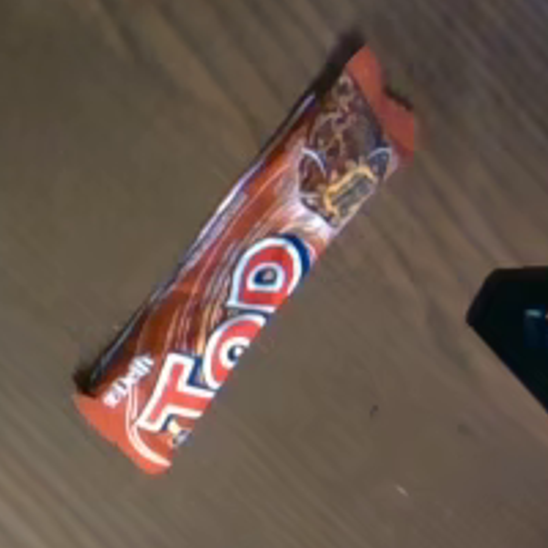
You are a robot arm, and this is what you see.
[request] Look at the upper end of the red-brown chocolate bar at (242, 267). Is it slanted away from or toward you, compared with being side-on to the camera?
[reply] Away.
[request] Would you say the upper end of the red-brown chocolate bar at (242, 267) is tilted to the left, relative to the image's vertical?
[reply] No.
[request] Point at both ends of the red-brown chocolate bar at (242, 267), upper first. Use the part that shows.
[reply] (401, 64) and (105, 442)
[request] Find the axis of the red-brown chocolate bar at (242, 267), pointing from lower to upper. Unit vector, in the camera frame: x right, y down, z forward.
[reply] [0.54, -0.80, 0.27]
